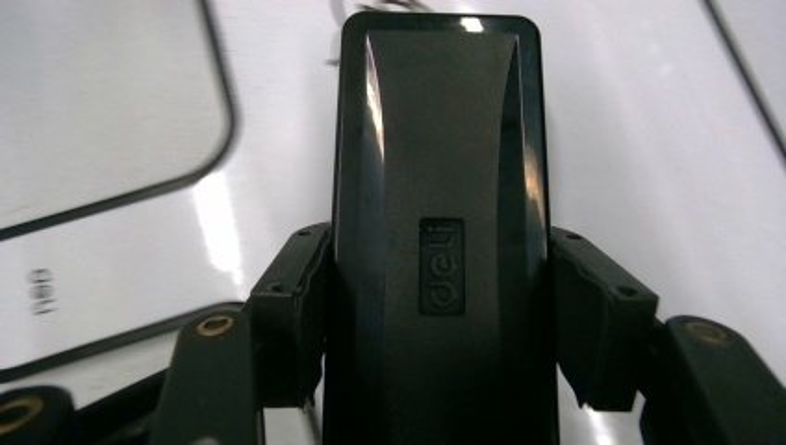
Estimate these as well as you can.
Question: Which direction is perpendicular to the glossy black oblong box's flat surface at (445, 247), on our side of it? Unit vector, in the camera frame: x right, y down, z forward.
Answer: (-0.02, -0.17, -0.99)

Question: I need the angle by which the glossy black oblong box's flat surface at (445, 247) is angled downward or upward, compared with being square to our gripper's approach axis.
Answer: 28° up

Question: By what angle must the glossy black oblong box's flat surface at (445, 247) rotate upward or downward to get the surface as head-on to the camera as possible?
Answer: Turn it 6° down

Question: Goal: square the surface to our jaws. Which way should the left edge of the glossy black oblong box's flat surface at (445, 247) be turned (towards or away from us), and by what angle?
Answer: Turn it 1° towards us

